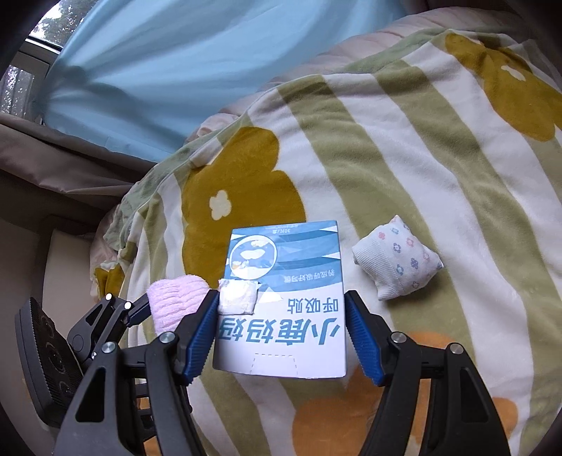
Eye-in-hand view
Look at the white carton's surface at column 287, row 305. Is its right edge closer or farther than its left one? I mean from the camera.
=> closer
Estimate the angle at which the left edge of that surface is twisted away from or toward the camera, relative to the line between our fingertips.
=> 10 degrees away
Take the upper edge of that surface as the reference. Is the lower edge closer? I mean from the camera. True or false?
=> true
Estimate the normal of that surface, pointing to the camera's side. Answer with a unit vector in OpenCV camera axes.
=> [-0.18, -0.57, -0.81]
